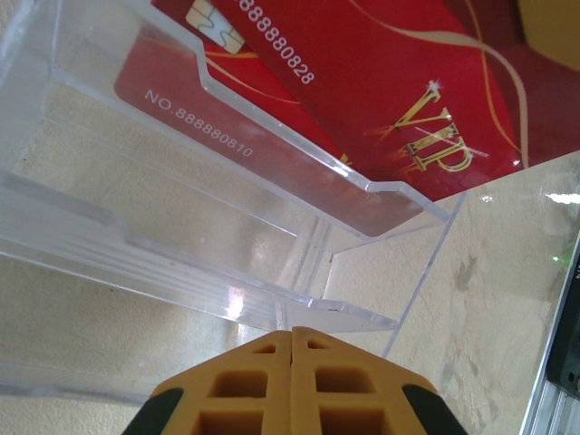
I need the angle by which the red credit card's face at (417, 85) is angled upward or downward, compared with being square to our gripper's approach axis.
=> 29° down.
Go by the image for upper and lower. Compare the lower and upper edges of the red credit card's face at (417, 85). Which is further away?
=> Lower.
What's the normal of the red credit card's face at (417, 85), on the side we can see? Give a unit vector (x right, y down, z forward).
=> [-0.09, 0.82, -0.57]
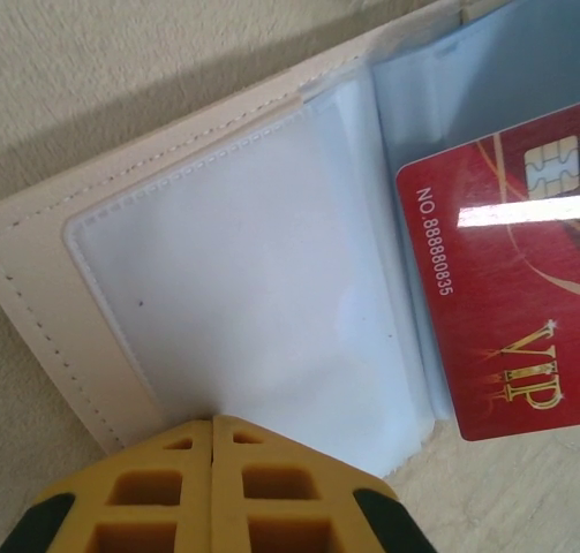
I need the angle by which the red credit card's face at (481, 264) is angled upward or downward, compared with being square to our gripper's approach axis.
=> 5° down.
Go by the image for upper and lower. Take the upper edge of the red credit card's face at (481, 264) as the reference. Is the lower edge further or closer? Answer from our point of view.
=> Further.
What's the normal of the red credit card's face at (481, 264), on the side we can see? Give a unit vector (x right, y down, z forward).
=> [-0.07, 0.51, -0.86]
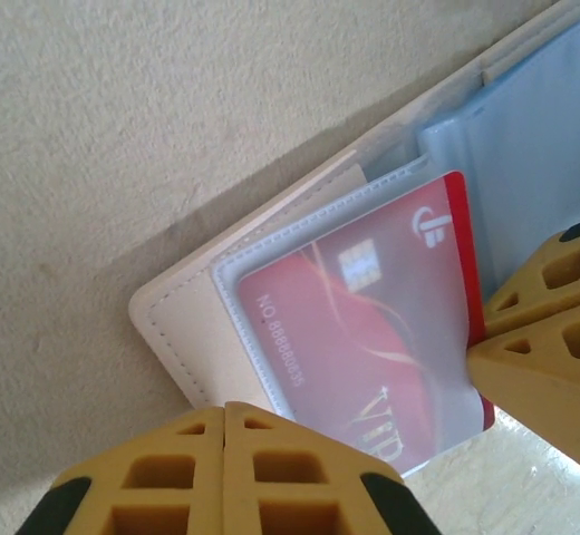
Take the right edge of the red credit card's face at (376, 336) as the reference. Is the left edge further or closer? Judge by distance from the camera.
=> Closer.
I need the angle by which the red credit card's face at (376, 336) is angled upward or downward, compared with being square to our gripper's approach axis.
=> 6° up.
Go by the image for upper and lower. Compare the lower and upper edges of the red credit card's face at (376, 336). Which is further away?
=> Lower.
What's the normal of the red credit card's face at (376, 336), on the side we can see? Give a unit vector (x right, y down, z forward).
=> [0.39, 0.33, -0.86]
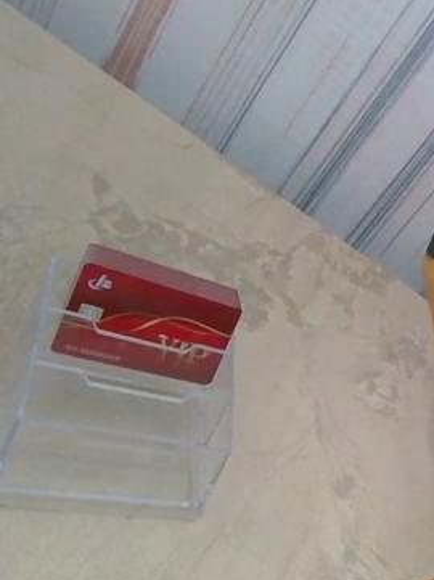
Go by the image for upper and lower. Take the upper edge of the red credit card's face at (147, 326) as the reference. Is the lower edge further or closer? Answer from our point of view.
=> Further.
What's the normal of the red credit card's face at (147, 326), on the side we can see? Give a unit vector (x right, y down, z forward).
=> [0.17, 0.35, -0.92]
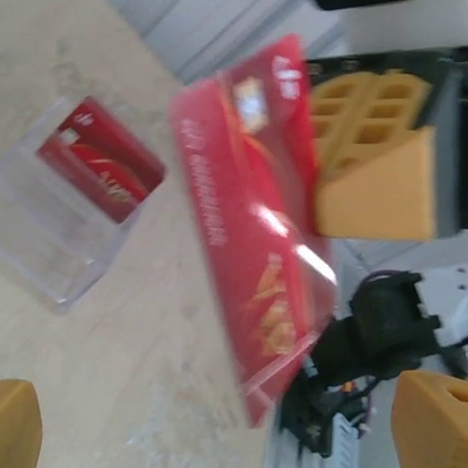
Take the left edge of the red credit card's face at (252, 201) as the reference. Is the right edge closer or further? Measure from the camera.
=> Further.
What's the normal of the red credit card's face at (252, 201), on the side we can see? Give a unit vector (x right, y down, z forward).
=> [0.76, 0.12, -0.63]
